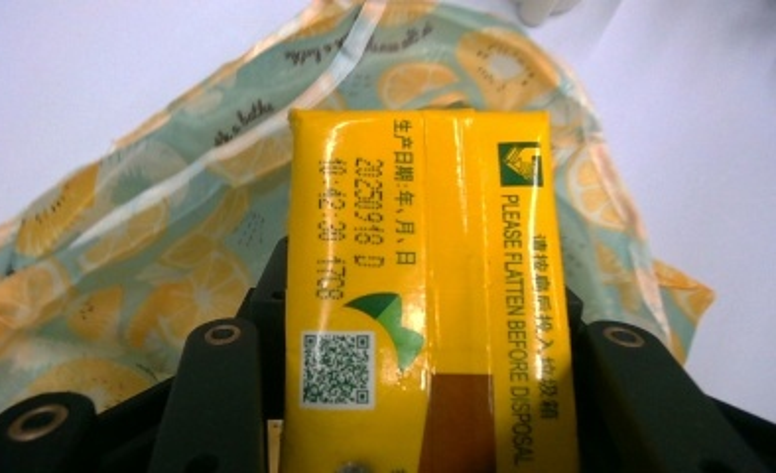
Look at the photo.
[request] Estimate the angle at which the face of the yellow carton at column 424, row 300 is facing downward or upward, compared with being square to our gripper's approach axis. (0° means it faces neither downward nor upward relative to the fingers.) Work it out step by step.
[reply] Normal (right, down, forward): (0.11, -0.22, -0.97)
Fingers: (-0.07, -0.30, 0.95)
Result: Up by 30°
